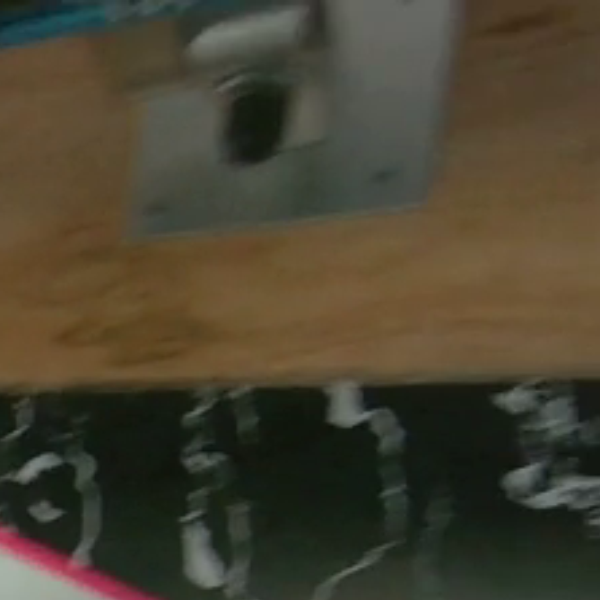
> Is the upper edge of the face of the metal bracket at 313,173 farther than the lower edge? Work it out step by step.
Normal (right, down, forward): [-0.14, -0.40, -0.90]
Result: yes
